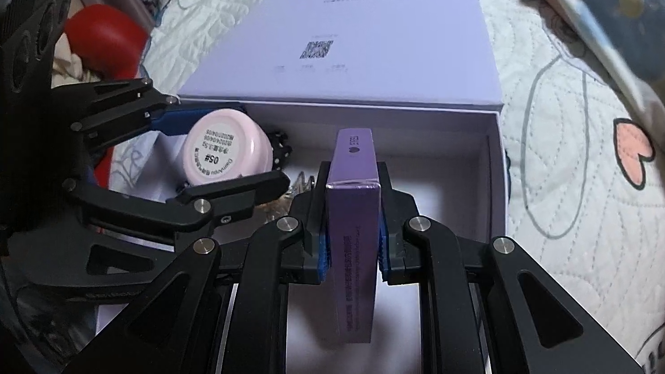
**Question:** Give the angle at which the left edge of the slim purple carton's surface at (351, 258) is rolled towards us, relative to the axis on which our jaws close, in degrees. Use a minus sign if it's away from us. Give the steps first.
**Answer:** Normal (right, down, forward): (-0.08, 0.53, -0.84)
Line between the fingertips: (1.00, 0.01, -0.07)
Result: 0

